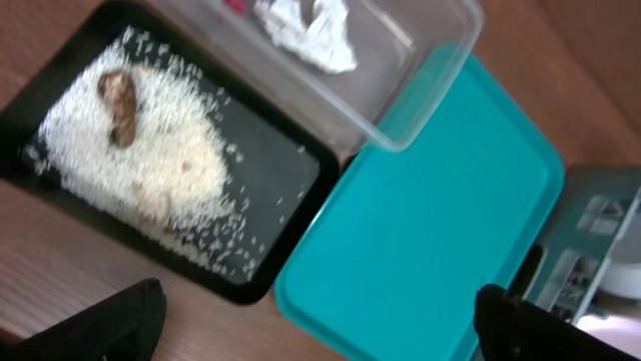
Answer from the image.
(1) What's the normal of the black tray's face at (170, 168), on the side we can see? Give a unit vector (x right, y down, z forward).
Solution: (0.33, 0.01, -0.94)
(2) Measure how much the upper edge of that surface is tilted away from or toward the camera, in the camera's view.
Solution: away by 1 deg
